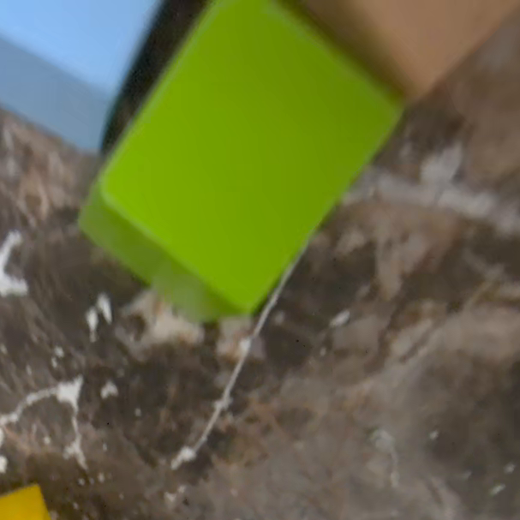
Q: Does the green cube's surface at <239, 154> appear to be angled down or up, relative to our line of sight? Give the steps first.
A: Normal (right, down, forward): [0.33, -0.08, -0.94]
Result: Up
